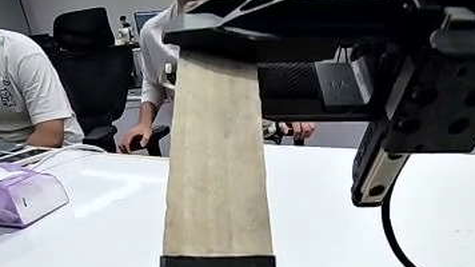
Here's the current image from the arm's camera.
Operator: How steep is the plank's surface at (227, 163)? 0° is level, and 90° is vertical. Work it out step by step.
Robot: Normal (right, down, forward): [0.11, -0.75, -0.66]
Up: [-0.12, -0.97, -0.22]
Result: 31°.
